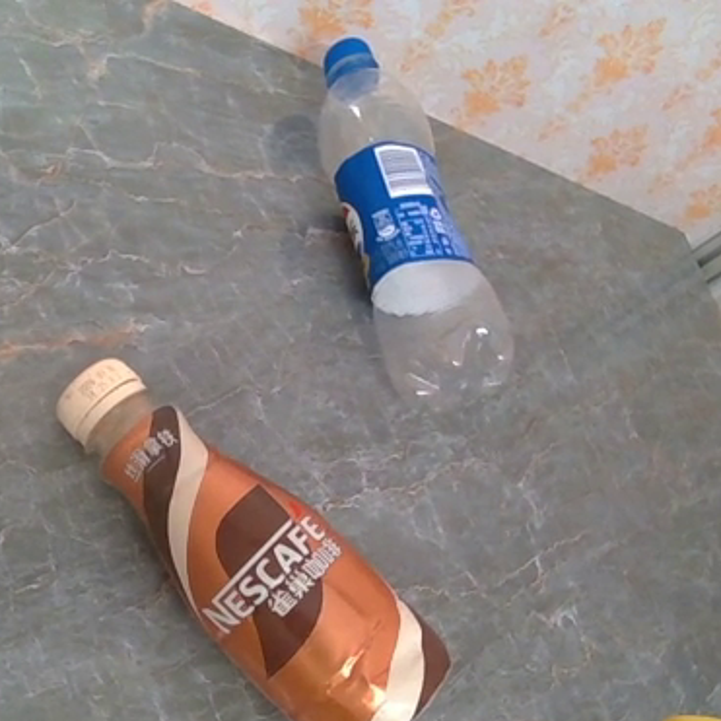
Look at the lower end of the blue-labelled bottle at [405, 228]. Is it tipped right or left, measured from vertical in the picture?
Right.
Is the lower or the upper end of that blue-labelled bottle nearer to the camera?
Lower.
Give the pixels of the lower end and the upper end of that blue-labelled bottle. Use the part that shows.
[464, 398] and [340, 41]
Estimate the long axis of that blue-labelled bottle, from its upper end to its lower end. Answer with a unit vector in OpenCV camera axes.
(0.26, 0.85, -0.46)
